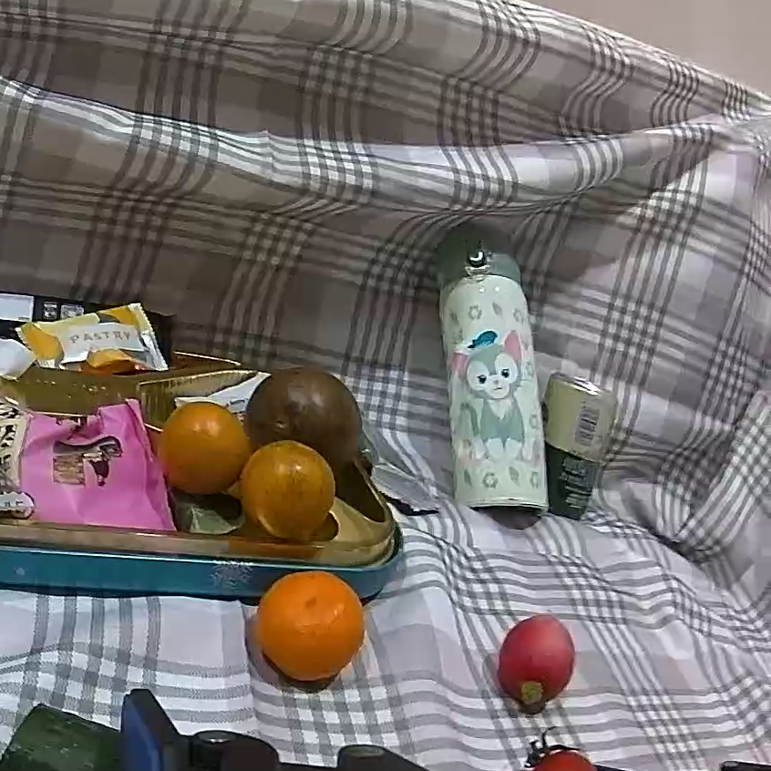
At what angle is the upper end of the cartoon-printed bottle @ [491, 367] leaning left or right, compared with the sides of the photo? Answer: 6° left
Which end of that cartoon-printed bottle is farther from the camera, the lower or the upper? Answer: the upper end
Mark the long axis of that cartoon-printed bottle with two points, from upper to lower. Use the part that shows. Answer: [470, 225] and [499, 510]
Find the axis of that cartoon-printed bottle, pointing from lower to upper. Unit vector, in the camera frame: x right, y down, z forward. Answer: [-0.03, -0.95, 0.31]
